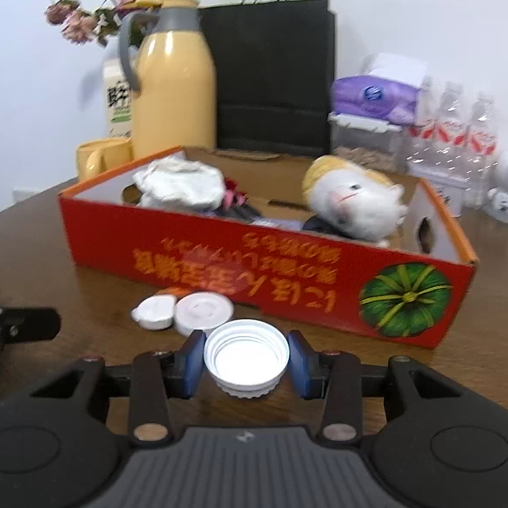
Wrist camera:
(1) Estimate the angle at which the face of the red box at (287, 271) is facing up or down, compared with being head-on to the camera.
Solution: Down by 33°
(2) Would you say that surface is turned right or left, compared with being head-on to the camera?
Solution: Left
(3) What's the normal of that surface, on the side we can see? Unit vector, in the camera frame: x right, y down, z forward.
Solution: [-0.32, 0.49, -0.81]
